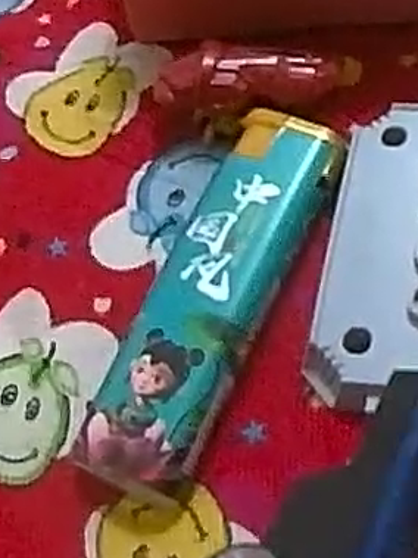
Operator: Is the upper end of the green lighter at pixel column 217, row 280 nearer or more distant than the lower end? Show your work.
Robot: Ends: upper column 305, row 116; lower column 137, row 446
Axis, lower to upper (right, down, forward): (0.45, -0.84, 0.30)
Result: more distant
